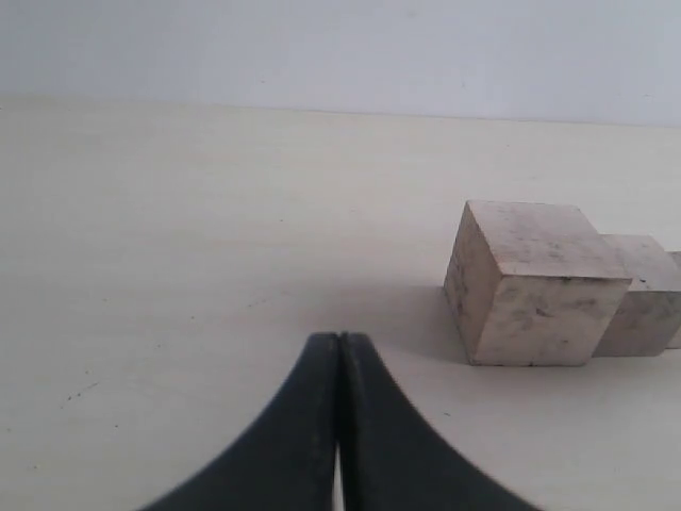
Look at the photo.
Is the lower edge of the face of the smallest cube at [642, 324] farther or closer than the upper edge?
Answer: Farther.
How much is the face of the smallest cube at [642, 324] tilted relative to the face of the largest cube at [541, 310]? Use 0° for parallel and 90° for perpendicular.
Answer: 1°.
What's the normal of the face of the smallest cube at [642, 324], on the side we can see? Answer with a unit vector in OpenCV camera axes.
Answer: x=0.04, y=0.64, z=-0.76
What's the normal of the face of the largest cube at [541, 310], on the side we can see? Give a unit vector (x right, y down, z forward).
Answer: x=0.02, y=0.64, z=-0.77
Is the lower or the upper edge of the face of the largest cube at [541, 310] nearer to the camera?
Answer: The upper edge.
